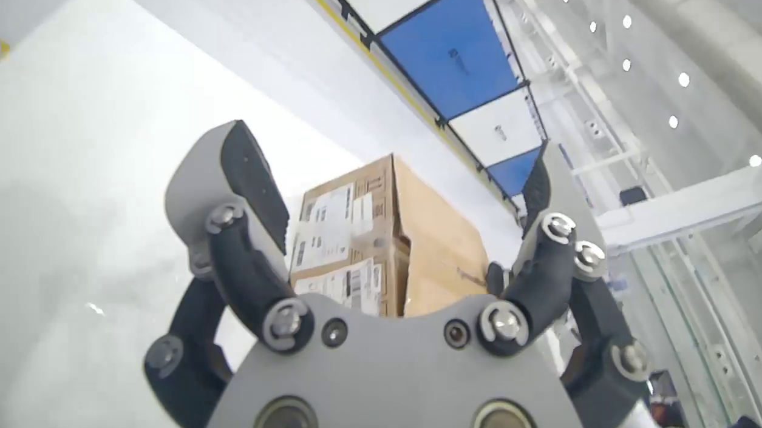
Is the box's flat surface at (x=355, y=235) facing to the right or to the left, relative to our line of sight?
Left
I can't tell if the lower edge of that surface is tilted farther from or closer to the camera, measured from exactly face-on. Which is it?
Closer
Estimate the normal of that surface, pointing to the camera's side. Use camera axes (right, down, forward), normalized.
(-0.58, -0.38, -0.72)
